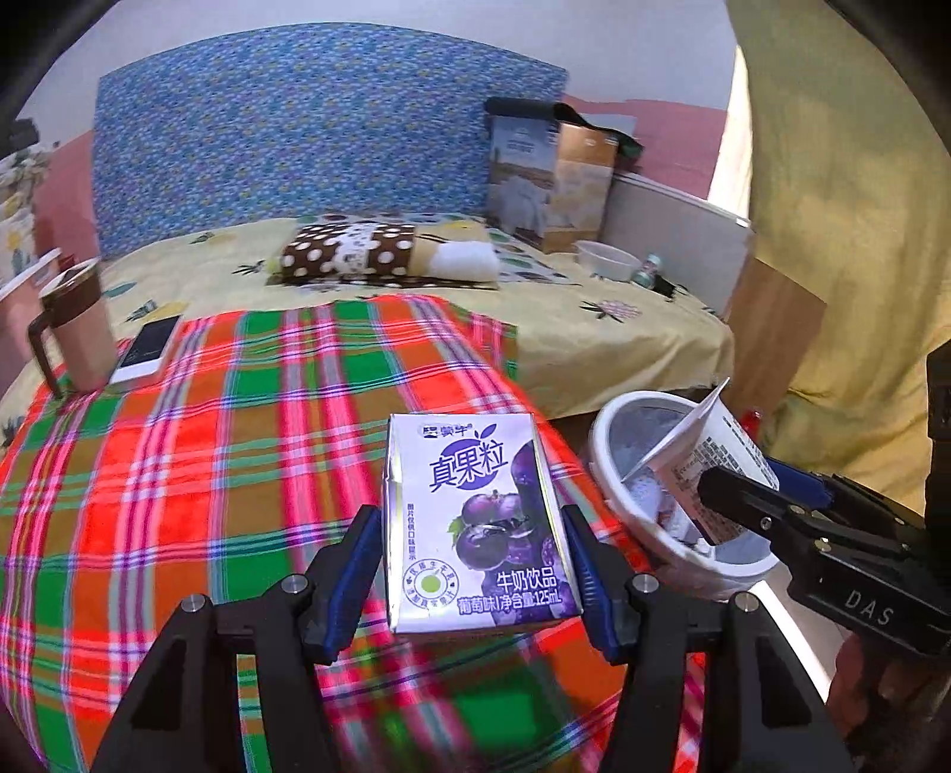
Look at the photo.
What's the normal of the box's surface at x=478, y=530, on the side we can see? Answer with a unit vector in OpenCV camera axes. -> [0.09, -0.72, -0.69]
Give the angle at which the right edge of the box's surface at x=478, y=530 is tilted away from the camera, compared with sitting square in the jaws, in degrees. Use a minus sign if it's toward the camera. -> 4
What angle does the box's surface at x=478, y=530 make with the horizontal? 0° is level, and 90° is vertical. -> 9 degrees
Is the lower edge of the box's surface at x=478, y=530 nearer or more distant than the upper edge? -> Nearer
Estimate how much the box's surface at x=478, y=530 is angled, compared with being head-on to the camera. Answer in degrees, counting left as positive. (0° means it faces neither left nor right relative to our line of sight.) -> -6
